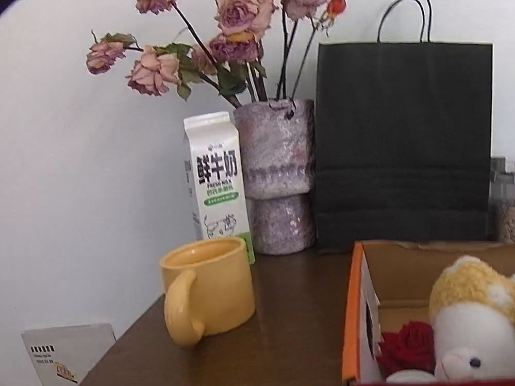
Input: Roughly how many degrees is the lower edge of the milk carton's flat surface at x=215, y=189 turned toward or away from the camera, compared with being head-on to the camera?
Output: 2 deg away
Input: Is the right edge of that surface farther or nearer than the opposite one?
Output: farther
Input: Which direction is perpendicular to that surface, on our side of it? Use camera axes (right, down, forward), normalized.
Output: (0.33, 0.05, -0.94)
